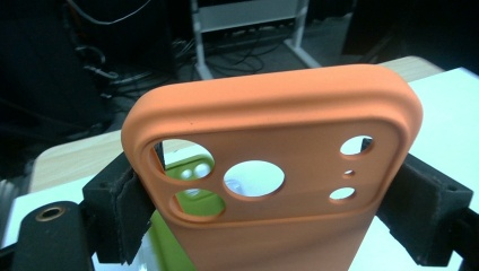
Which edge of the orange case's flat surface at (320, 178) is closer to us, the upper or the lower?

upper

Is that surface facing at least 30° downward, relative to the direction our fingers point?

no

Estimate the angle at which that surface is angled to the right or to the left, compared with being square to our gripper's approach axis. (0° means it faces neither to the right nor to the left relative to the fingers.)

0°

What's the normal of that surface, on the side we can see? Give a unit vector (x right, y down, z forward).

[0.00, 0.62, -0.79]

